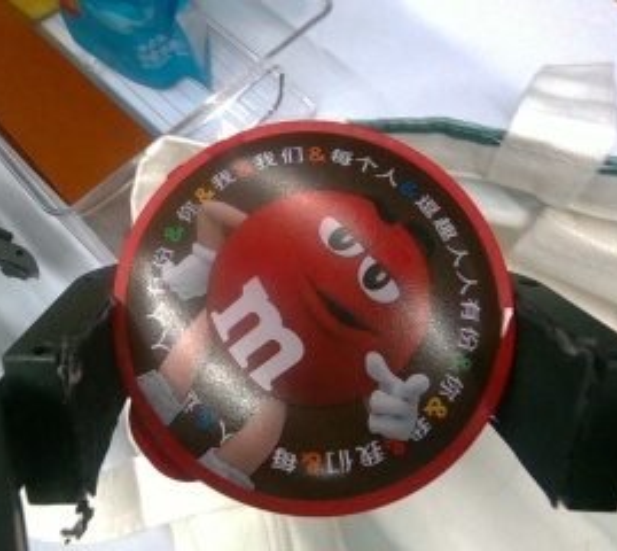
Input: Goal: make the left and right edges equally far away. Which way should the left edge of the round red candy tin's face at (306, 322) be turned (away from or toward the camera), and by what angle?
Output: turn it away from the camera by 2 degrees
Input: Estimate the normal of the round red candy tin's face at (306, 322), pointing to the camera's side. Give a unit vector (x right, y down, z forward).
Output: (0.04, -0.12, -0.99)
